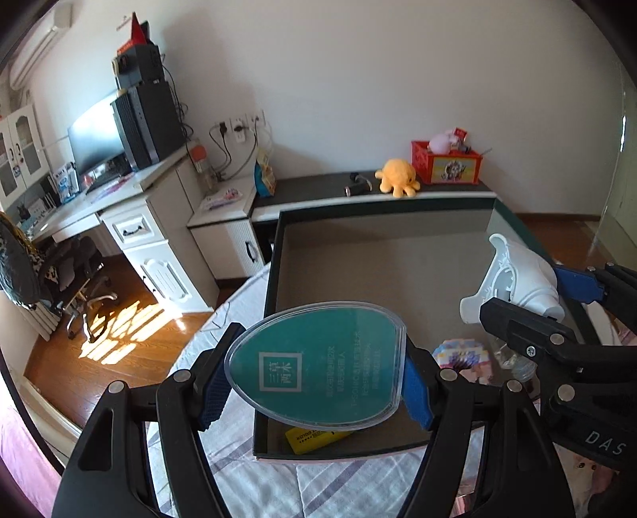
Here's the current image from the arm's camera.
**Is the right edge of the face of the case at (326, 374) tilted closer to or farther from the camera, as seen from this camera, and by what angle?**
4 degrees farther.

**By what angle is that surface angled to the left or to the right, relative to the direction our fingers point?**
0 degrees.

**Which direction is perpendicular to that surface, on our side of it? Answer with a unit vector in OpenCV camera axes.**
[0.04, -0.35, -0.94]

